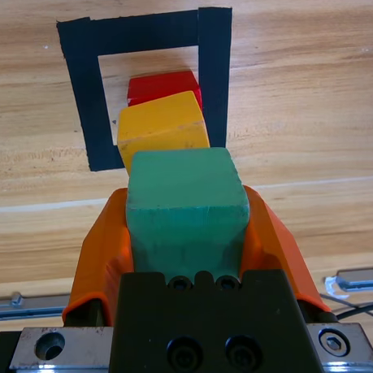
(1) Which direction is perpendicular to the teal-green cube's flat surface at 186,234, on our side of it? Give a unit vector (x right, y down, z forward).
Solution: (0.07, 0.51, -0.86)
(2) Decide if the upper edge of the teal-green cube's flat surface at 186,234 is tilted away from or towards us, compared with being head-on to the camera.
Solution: towards
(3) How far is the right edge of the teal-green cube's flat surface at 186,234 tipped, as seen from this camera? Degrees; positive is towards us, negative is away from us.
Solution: -5
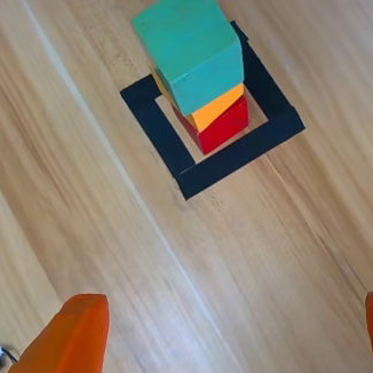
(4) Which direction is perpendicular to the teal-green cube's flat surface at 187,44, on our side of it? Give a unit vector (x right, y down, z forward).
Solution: (-0.16, -0.28, -0.95)
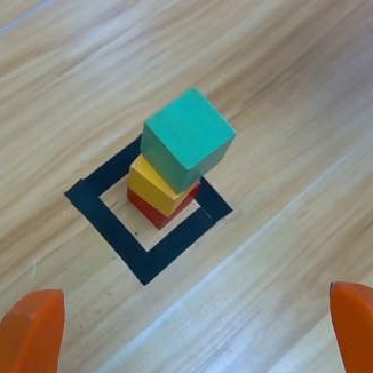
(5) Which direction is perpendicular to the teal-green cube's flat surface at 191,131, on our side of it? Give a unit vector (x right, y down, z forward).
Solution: (0.14, -0.38, -0.92)
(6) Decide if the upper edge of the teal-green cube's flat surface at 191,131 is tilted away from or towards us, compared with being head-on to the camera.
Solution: away
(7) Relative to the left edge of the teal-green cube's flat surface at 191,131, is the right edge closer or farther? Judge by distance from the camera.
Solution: farther
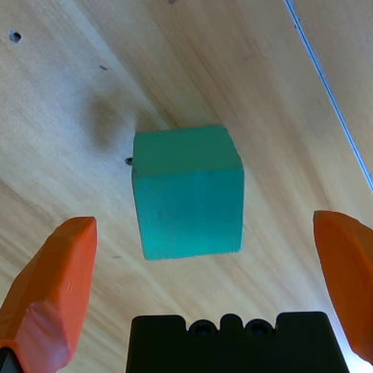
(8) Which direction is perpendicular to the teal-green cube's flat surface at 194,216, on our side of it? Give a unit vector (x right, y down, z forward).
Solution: (0.10, 0.51, -0.86)
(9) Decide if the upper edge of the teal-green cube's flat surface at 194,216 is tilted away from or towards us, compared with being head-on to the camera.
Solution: towards
